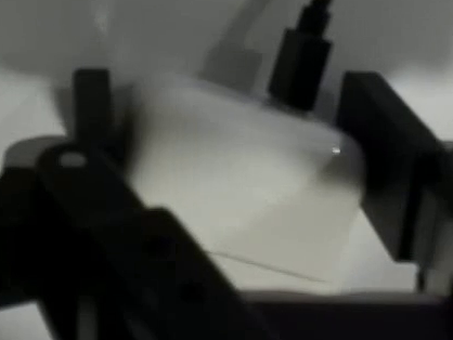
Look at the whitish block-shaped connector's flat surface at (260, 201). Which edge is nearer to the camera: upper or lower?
the upper edge
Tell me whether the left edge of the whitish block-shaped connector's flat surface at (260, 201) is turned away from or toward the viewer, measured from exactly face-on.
toward the viewer
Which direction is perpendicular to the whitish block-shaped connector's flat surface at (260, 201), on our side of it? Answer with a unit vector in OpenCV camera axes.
[0.17, 0.35, -0.92]
